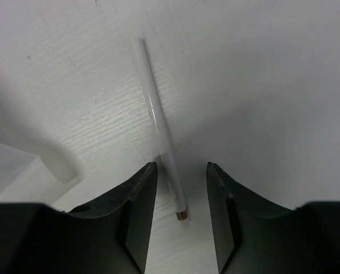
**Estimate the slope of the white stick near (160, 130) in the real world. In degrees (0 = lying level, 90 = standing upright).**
1 deg

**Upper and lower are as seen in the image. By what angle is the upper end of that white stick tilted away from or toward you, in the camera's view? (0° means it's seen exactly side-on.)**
7 deg toward me

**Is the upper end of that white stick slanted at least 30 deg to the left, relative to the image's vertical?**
no

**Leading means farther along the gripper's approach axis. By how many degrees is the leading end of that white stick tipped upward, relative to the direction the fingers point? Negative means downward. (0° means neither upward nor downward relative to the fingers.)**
50

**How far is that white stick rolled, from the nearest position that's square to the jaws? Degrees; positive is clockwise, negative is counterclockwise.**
-18

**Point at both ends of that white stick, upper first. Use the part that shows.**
(135, 38) and (184, 219)

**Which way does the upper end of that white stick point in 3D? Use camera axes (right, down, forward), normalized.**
[-0.25, -0.96, -0.14]

